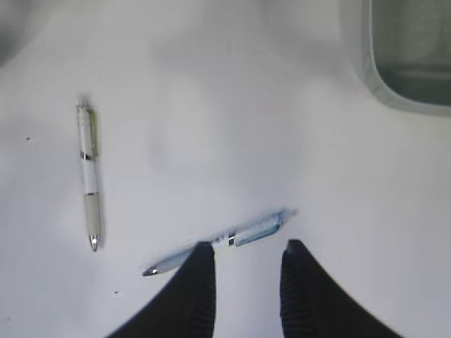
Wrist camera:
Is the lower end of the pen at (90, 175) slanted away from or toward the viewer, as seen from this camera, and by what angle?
1° toward the viewer
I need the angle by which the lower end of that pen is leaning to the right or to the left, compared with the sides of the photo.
4° to the right
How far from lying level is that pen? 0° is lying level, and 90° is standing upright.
0°
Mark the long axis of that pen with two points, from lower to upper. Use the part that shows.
(95, 251) and (84, 99)
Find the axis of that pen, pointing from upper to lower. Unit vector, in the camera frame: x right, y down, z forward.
x=0.07, y=1.00, z=-0.02
